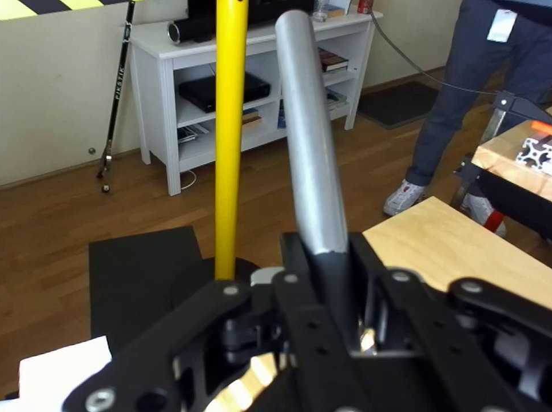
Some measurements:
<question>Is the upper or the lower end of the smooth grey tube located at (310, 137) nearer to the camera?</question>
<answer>The lower end.</answer>
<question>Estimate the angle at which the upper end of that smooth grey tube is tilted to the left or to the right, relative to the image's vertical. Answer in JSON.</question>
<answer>{"direction": "left", "degrees": 7}</answer>
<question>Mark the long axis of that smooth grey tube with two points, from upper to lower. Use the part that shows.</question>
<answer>(294, 10) and (325, 254)</answer>
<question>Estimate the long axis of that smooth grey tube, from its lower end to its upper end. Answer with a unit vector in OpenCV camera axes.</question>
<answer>(-0.09, -0.95, 0.28)</answer>
